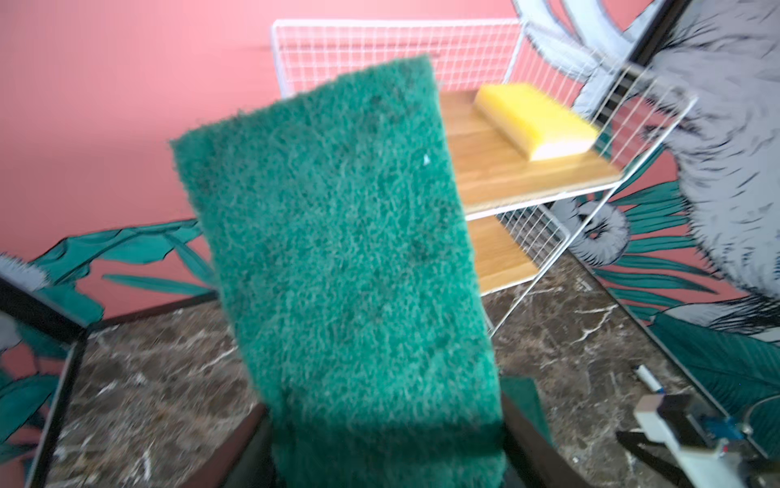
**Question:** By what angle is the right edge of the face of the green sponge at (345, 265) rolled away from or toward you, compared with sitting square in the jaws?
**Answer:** 6° toward.

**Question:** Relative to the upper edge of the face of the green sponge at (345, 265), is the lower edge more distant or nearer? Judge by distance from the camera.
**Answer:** More distant.

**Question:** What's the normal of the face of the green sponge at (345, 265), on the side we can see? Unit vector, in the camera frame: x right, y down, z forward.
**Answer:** (-0.06, 0.14, -0.99)

